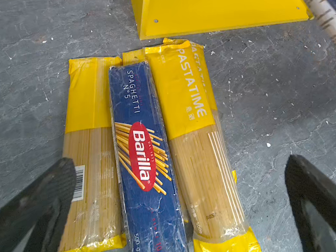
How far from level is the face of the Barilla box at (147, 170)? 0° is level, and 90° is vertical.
1 degree.
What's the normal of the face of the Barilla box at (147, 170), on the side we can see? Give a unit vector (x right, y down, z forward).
x=0.16, y=-0.26, z=-0.95
